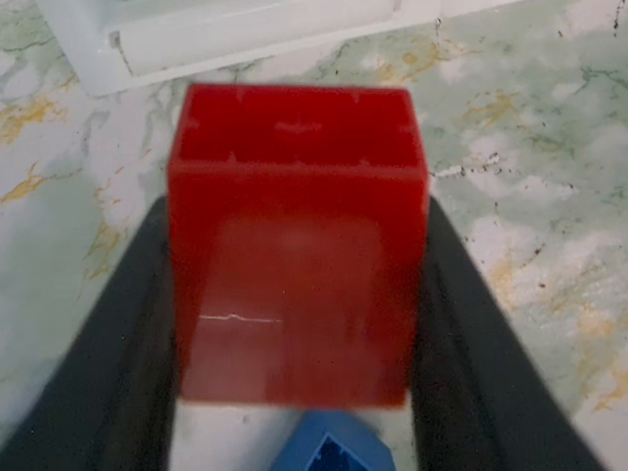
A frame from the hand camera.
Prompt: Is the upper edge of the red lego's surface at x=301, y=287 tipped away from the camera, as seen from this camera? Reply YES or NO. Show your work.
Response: Normal (right, down, forward): x=0.01, y=0.62, z=-0.78
Result: NO

